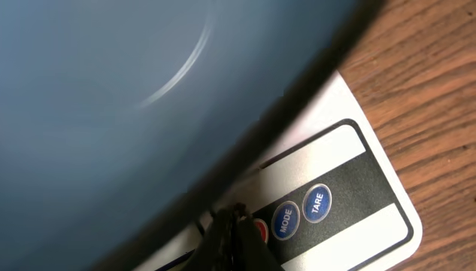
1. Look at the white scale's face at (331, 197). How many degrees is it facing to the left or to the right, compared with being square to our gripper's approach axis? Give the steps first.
Normal (right, down, forward): x=0.00, y=-0.02, z=-1.00
Fingers: x=0.00, y=-0.44, z=0.90
Result: 0°
